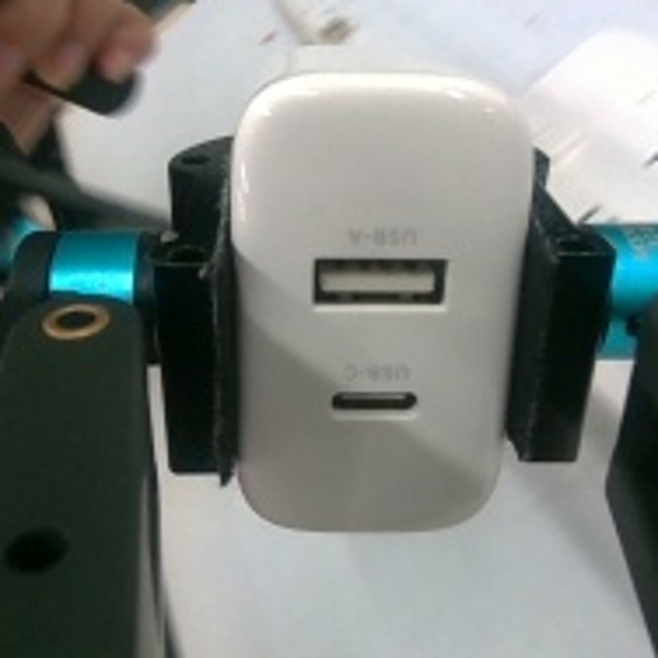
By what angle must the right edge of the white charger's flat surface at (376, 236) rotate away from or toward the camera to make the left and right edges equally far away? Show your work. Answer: Normal (right, down, forward): (0.02, 0.39, -0.92)
Result: Turn it toward the camera by 5°
